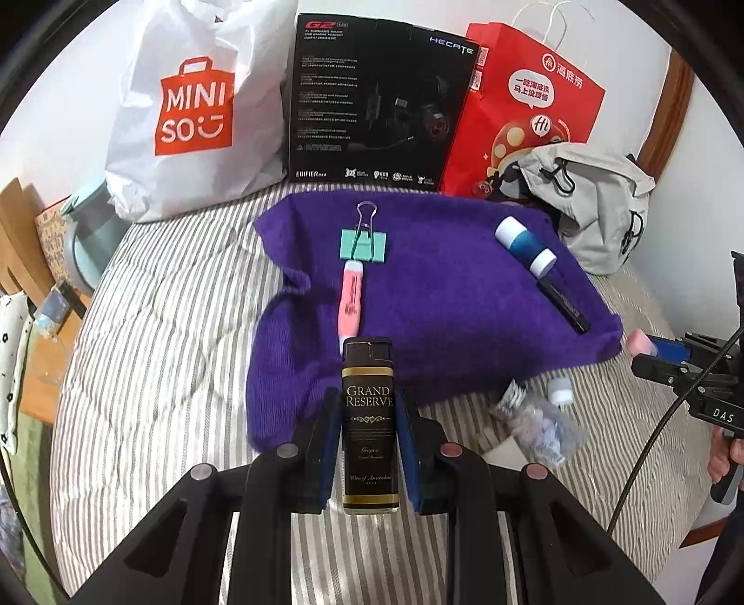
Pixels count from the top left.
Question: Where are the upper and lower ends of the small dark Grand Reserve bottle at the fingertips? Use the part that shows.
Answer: (368, 338) and (370, 513)

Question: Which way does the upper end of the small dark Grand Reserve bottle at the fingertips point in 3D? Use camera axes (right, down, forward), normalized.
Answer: x=-0.02, y=-0.85, z=0.52

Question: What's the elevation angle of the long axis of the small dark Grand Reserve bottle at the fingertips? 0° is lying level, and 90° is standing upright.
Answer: 7 degrees.

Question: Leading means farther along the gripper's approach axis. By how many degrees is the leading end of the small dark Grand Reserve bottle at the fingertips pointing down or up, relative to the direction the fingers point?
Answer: Up by 47 degrees.

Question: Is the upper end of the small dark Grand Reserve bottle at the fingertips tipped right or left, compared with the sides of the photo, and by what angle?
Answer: Left by 1 degree.

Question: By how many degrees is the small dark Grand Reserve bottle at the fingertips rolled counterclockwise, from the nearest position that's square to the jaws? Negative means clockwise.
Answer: 1

